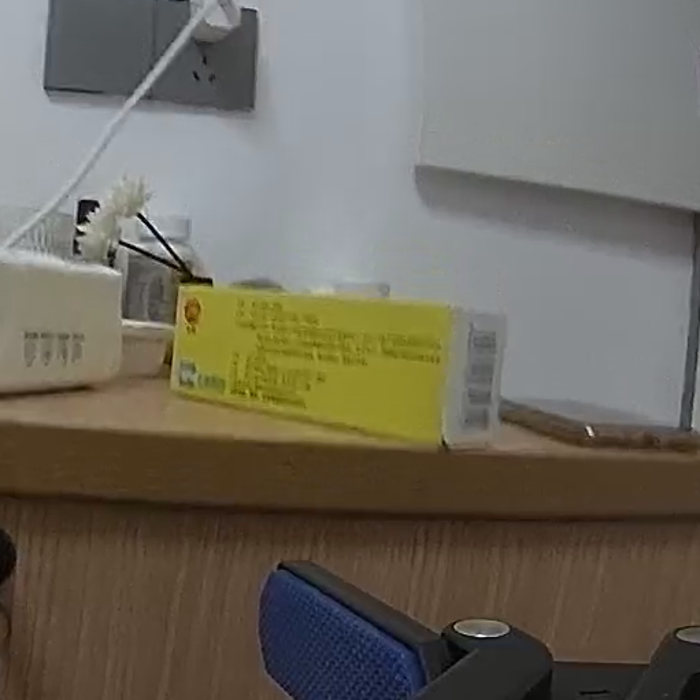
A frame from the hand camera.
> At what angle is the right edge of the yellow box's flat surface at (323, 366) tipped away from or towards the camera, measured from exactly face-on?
towards by 41 deg
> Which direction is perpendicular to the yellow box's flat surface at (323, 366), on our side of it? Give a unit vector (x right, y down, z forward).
x=-0.64, y=-0.05, z=-0.76
